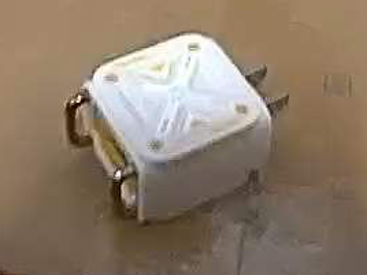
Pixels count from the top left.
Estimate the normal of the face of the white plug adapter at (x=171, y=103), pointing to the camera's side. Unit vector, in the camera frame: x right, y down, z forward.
x=0.03, y=-0.58, z=-0.81
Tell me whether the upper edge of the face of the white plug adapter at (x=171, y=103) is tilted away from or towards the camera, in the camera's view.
Away from the camera.
